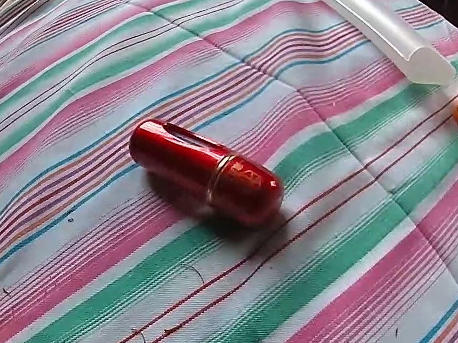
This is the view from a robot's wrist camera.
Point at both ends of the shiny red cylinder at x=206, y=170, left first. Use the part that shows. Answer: x=133, y=132 and x=277, y=213
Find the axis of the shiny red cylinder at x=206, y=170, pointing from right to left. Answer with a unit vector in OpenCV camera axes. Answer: (-0.83, -0.46, 0.32)
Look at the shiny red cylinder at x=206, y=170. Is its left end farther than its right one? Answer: Yes
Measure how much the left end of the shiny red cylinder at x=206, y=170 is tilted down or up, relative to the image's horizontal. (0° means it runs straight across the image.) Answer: Up by 29 degrees
